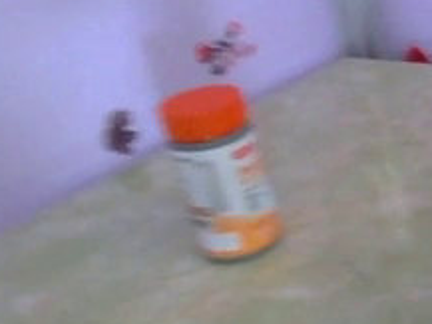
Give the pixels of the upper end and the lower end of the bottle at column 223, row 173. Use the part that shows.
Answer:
column 196, row 87 and column 249, row 256
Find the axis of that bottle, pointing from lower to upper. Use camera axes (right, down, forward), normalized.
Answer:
[-0.26, -0.90, -0.35]
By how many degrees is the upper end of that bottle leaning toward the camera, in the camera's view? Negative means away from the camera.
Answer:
21
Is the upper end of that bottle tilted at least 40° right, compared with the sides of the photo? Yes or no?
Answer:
No.
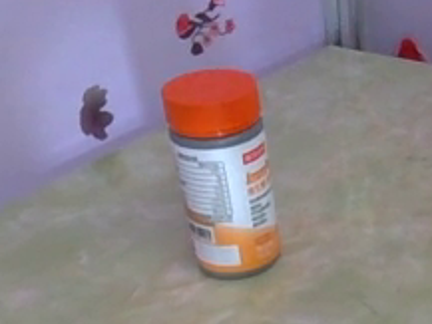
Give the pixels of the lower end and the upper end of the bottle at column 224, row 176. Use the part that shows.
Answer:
column 243, row 276 and column 205, row 69
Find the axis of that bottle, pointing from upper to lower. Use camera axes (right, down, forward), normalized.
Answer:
[0.16, 0.92, 0.36]
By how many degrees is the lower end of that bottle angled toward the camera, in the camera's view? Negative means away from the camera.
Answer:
-22
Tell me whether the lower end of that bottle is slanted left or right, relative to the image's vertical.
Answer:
Right.
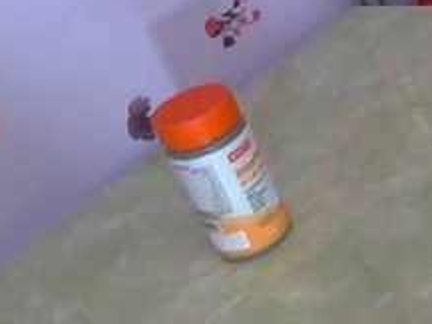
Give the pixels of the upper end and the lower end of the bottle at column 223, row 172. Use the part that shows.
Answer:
column 181, row 91 and column 264, row 251
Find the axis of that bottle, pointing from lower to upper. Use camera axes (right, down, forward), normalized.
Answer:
[-0.42, -0.82, -0.40]
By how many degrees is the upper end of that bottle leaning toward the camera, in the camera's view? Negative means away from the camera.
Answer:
25
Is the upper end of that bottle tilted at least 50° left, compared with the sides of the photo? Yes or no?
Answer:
No.
